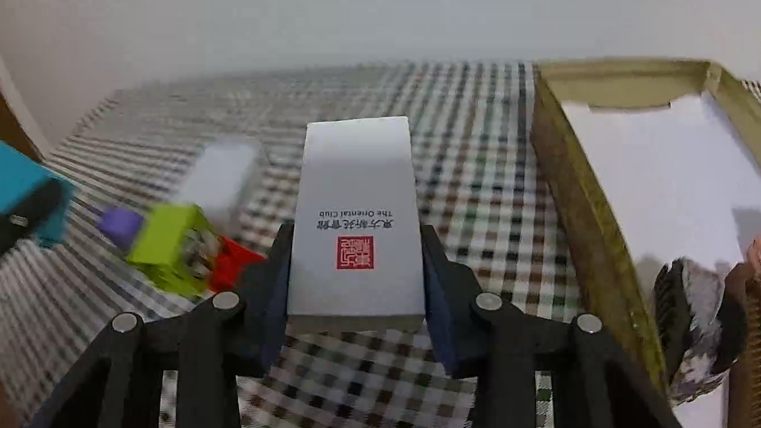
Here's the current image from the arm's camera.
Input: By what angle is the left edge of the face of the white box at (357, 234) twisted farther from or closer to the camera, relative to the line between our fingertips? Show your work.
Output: Normal (right, down, forward): (-0.03, -0.43, -0.90)
Line between the fingertips: (1.00, -0.01, 0.07)
Result: Farther by 5 degrees
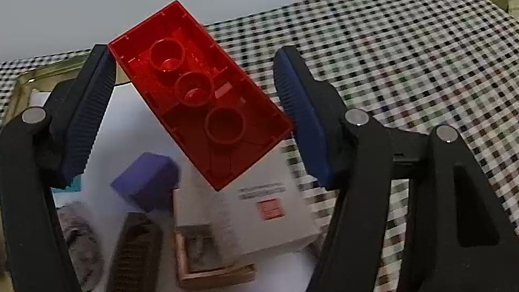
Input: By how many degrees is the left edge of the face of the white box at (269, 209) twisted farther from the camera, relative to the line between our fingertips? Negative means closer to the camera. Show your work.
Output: Normal (right, down, forward): (0.29, -0.59, -0.76)
Line between the fingertips: (0.98, -0.05, 0.19)
Result: -10
